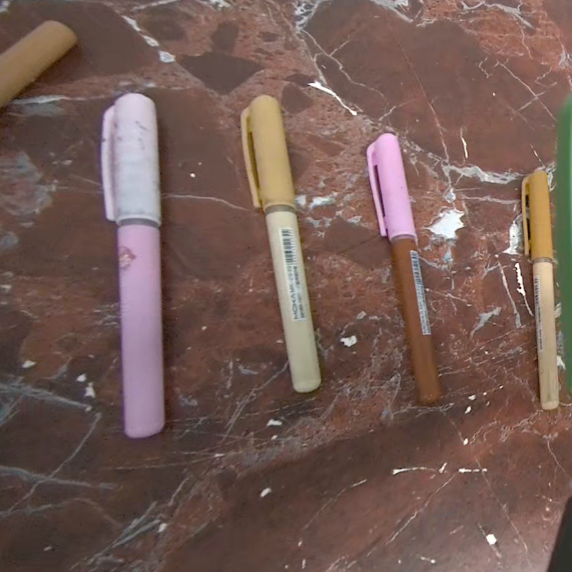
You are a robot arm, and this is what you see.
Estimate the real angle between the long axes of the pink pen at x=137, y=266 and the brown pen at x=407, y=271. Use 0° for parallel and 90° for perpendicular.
1°
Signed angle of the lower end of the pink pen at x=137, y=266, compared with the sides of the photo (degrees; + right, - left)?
4
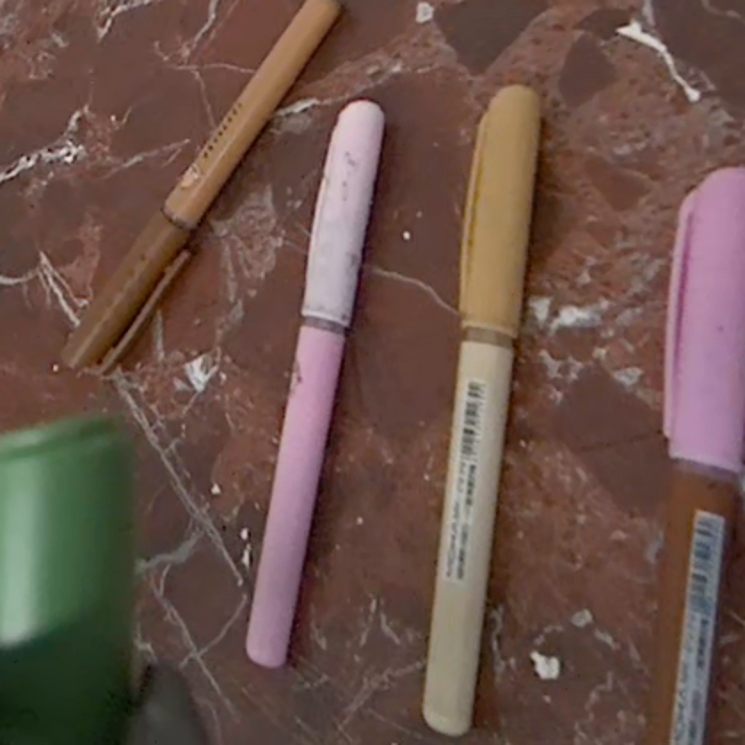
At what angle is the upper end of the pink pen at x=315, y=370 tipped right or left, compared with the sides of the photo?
right by 10°
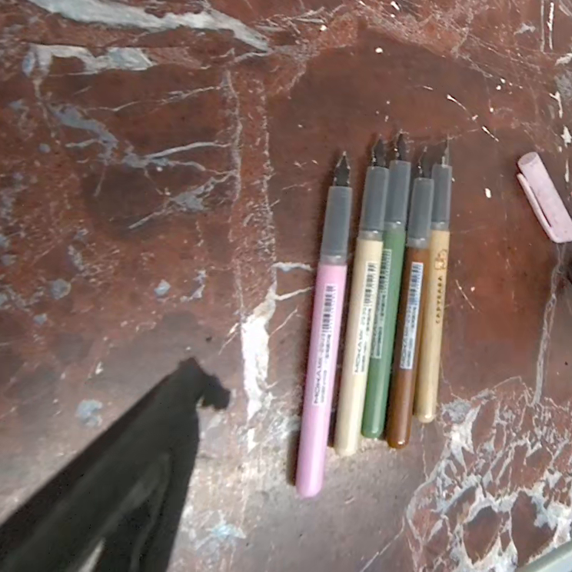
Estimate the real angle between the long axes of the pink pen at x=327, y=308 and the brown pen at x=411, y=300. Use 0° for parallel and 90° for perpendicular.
3°
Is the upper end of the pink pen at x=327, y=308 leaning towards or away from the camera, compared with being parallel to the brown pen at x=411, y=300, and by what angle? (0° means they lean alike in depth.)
towards the camera by 1°
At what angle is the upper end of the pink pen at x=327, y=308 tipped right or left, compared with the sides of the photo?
right by 6°
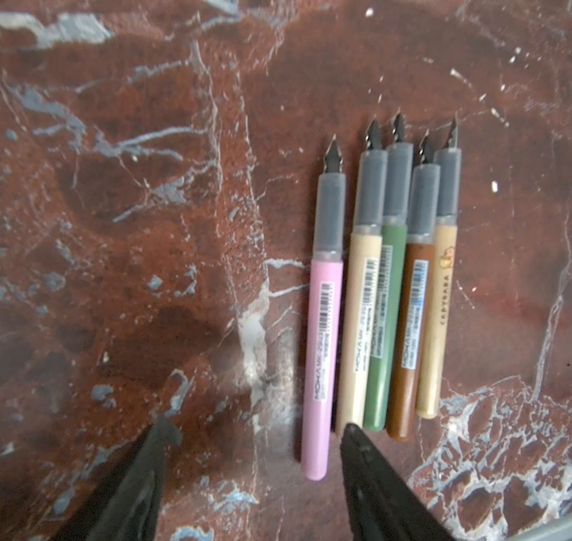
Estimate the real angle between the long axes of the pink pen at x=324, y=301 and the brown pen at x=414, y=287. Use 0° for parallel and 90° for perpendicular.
3°
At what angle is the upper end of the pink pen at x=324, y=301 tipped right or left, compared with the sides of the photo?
right by 4°
